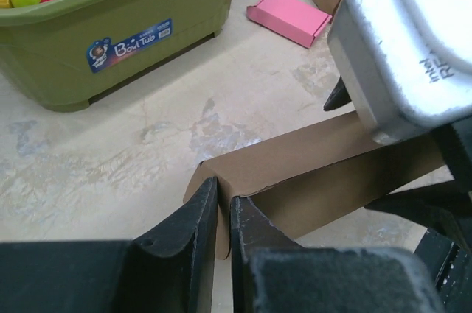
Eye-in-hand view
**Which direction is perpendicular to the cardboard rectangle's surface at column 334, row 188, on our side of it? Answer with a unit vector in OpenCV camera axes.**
[0.43, 0.22, -0.88]

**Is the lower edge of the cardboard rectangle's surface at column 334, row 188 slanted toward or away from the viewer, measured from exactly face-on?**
away

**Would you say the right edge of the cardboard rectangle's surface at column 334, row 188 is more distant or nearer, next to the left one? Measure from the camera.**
more distant

